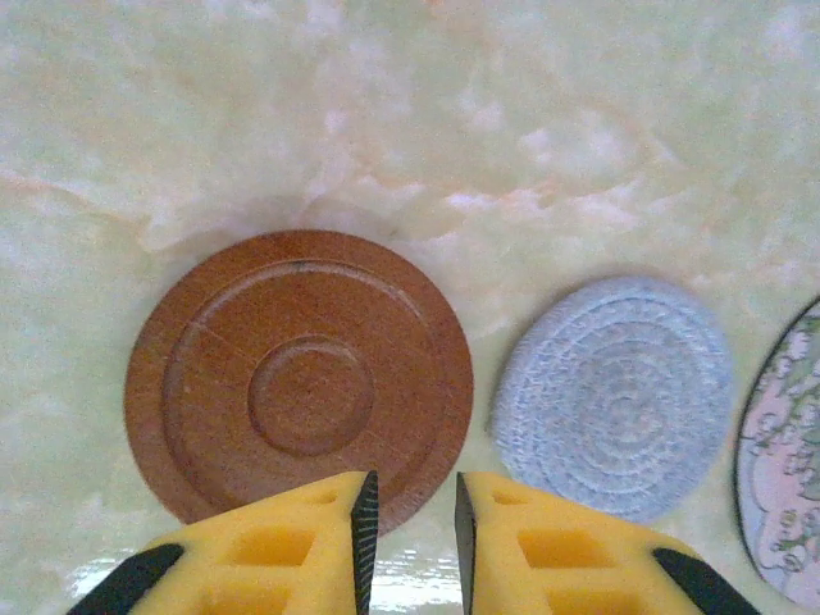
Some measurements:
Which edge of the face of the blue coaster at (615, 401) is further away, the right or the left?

the right edge

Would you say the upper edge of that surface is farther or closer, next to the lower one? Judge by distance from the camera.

closer

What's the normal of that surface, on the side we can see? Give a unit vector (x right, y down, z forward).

[0.25, 0.15, -0.95]

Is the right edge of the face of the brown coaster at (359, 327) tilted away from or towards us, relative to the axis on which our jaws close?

away from us

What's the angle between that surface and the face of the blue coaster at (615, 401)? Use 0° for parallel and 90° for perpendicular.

1 degree

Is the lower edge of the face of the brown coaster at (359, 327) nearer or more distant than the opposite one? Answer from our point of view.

more distant

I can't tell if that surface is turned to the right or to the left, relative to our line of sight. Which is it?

to the right

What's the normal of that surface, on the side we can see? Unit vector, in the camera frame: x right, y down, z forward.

[0.26, 0.16, -0.95]

